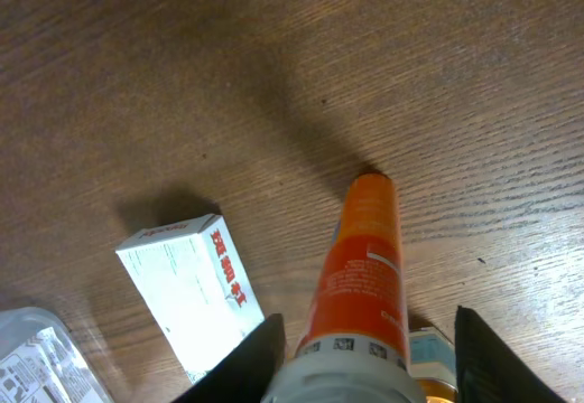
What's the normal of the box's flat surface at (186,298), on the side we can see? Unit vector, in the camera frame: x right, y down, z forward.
[-0.26, 0.33, -0.91]

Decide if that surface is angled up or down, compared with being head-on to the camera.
down

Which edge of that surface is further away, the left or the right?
left

